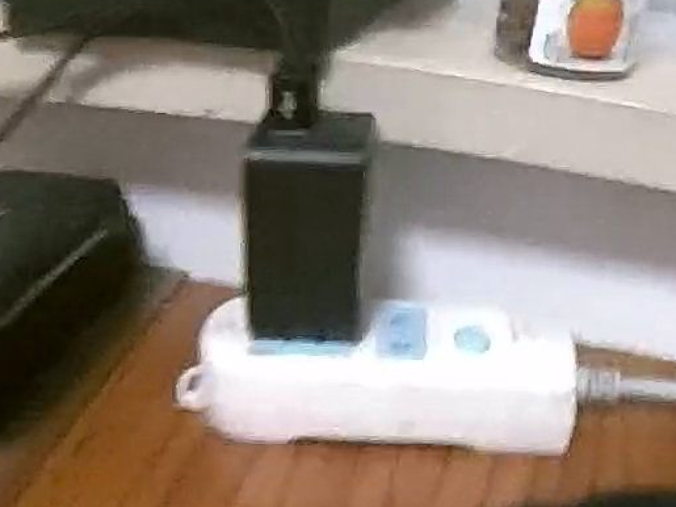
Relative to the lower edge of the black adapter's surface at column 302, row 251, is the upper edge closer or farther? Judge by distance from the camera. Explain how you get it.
Normal (right, down, forward): (-0.07, 0.46, -0.88)
Result: closer
